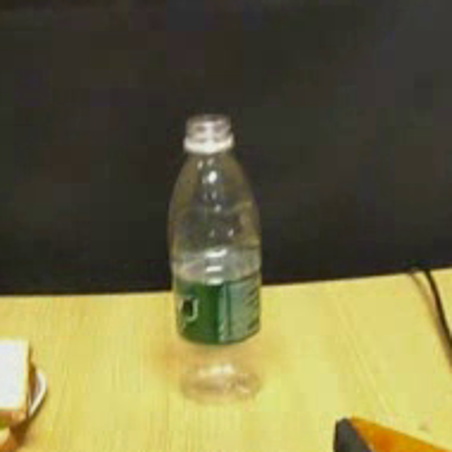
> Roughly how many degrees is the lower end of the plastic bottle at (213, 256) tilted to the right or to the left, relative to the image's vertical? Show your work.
Ends: lower (219, 396); upper (205, 115)
Result: 3° right
